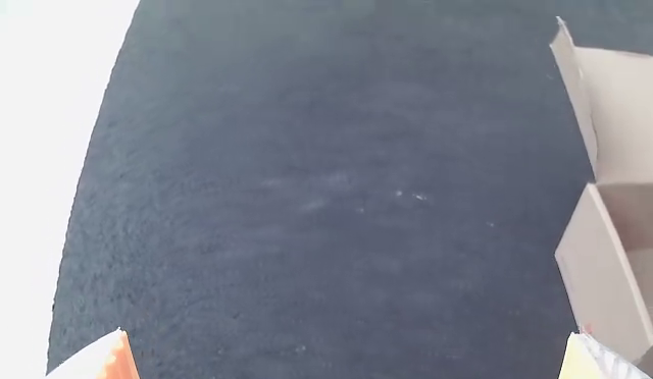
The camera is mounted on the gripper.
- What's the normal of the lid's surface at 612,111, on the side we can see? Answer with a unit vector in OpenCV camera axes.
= [0.03, -0.43, -0.90]
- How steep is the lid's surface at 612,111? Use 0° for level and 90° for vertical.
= 15 deg
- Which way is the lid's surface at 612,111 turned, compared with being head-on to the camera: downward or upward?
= upward
